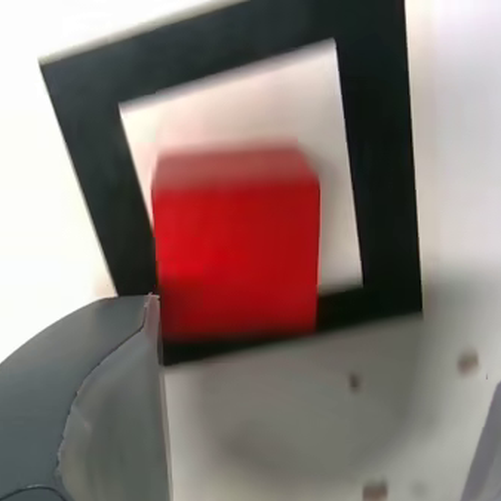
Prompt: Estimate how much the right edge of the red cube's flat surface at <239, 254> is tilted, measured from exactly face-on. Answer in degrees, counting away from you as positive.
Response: 5

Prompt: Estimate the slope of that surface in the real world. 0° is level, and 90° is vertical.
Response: 9°

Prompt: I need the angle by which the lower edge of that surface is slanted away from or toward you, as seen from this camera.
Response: away by 12°

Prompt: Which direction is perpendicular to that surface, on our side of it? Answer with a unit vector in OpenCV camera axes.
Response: [0.10, 0.20, -0.97]

